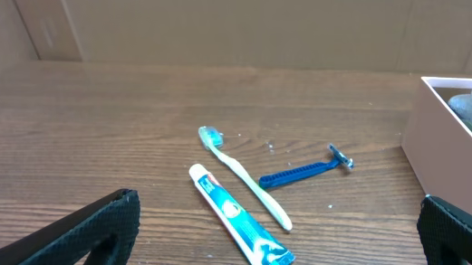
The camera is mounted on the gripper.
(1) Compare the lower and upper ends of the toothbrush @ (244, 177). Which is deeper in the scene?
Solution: upper
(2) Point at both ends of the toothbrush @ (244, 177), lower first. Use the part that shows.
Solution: (292, 227) and (198, 128)
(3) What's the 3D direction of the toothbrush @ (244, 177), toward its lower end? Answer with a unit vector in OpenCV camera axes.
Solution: x=0.52, y=0.47, z=-0.71
